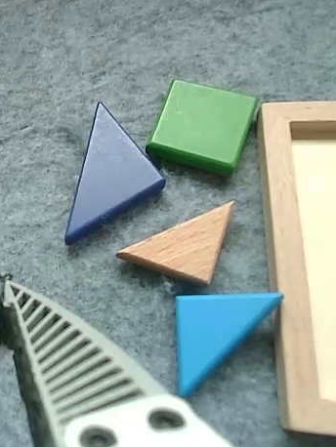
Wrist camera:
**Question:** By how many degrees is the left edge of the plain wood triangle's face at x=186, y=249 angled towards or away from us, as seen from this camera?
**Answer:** 8 deg towards

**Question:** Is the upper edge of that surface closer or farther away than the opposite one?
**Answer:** farther away

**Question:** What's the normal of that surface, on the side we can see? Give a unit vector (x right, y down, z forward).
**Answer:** (0.09, -0.36, -0.93)

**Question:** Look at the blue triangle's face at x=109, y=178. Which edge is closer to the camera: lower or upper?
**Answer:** lower

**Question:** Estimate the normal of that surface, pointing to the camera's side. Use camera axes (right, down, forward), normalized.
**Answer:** (0.10, -0.36, -0.93)

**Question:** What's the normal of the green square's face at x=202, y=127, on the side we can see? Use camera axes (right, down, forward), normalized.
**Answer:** (0.10, -0.35, -0.93)

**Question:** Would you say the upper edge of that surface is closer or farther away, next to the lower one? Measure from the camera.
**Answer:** farther away

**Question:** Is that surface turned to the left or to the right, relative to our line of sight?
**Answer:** right

